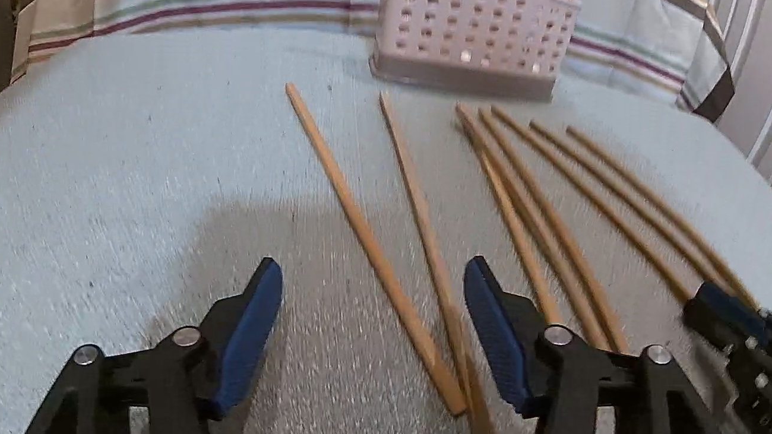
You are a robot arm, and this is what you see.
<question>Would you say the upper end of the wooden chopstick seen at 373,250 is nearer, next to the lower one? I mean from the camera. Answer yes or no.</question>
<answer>No</answer>
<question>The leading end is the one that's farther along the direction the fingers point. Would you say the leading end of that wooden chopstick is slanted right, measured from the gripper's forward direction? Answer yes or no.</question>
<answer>No</answer>
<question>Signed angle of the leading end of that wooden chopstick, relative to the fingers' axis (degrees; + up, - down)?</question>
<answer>26</answer>
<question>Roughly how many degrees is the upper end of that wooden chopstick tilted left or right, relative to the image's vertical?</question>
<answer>28 degrees left</answer>
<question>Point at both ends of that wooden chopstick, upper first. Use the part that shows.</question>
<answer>289,83 and 462,412</answer>
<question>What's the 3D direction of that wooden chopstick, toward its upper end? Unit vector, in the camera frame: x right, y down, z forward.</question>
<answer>[-0.41, -0.69, 0.60]</answer>
